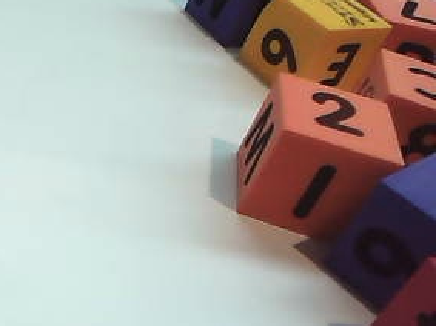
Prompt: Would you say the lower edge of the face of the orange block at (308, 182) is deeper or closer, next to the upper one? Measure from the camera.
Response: deeper

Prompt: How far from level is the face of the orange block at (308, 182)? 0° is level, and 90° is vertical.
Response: 88 degrees

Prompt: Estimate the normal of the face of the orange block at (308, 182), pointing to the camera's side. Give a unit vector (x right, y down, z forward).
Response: x=-0.08, y=0.59, z=-0.80

